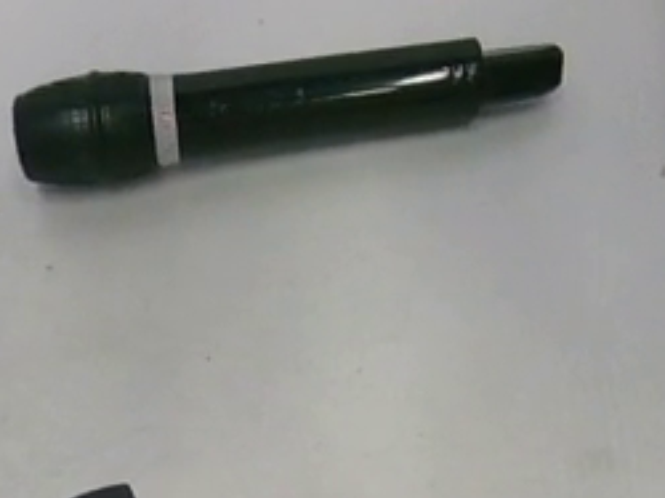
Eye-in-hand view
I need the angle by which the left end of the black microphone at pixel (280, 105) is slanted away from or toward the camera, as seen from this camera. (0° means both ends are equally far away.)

5° toward the camera

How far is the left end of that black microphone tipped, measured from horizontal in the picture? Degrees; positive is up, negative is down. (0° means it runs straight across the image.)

-8

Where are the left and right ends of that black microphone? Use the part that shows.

(17, 143) and (562, 66)

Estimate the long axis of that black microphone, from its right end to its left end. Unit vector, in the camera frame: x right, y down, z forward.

(-0.99, 0.10, -0.12)

